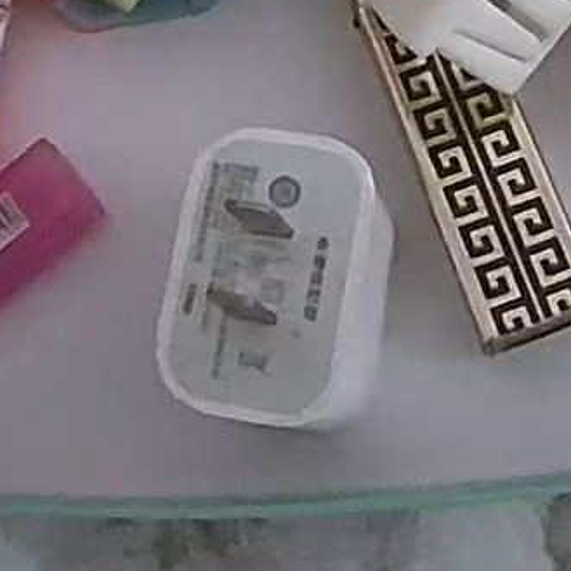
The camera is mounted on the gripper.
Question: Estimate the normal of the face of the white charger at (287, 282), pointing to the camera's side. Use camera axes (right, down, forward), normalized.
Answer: [-0.14, -0.14, -0.98]

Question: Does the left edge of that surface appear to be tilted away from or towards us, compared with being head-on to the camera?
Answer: Away from us.

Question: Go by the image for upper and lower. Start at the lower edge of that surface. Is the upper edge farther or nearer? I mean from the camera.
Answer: Farther.

